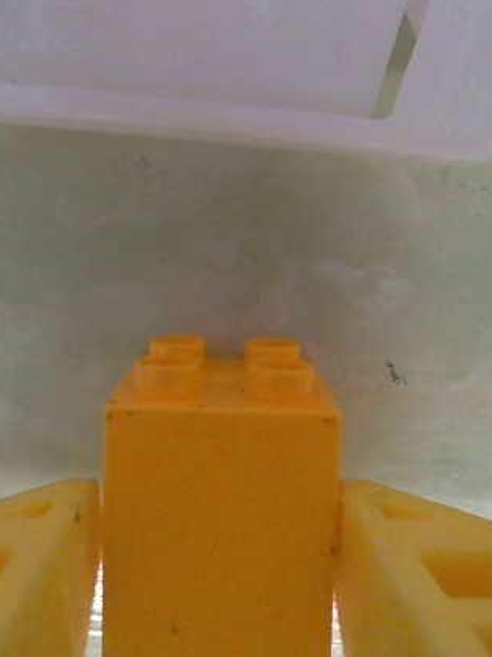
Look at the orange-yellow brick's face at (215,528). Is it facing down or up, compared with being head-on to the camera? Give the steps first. Normal (right, down, forward): [0.01, 0.14, -0.99]
Result: down
